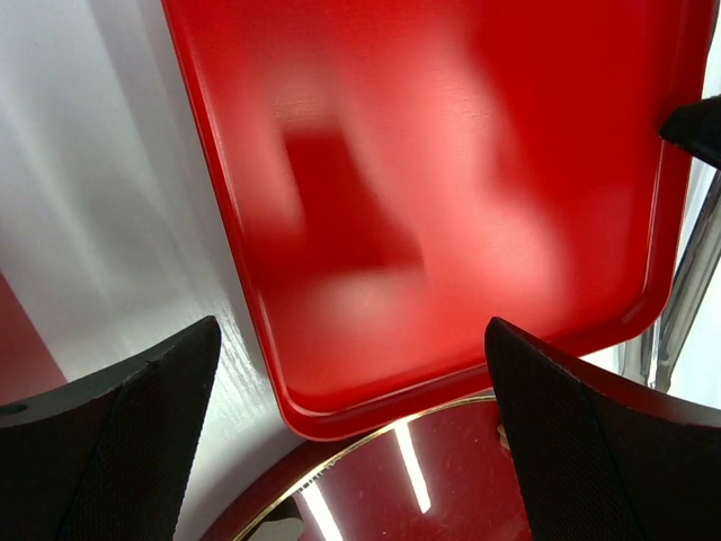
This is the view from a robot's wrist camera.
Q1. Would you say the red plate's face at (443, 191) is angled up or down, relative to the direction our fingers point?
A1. up

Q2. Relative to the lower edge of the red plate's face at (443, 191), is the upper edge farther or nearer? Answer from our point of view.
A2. nearer

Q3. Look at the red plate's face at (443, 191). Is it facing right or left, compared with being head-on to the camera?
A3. right

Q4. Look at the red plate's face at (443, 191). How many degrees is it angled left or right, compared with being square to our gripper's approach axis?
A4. 19° right

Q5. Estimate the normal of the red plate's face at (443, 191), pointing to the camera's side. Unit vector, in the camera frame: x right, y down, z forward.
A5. x=0.30, y=0.36, z=-0.88

